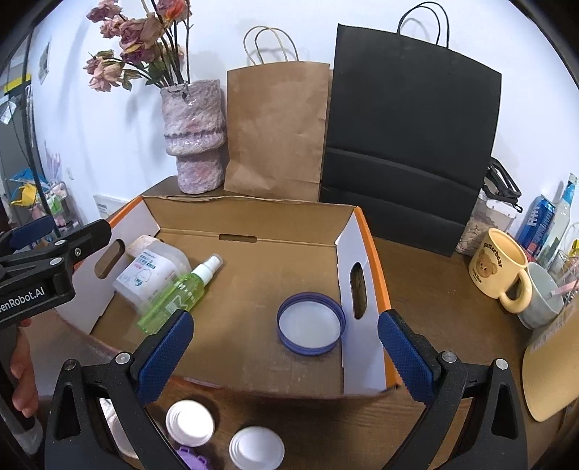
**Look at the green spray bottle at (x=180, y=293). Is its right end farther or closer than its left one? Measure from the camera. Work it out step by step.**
Ends: right (x=221, y=258); left (x=141, y=329)
Axis, left to right (right, down, forward): [0.42, -0.45, 0.79]
Result: farther

